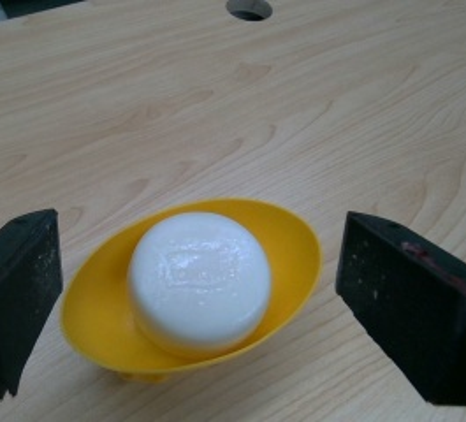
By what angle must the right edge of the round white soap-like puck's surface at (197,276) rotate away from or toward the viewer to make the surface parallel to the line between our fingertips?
0 degrees
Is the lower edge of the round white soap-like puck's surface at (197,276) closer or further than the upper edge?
closer
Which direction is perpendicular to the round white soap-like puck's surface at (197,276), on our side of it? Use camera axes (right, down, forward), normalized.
x=0.15, y=-0.54, z=-0.83
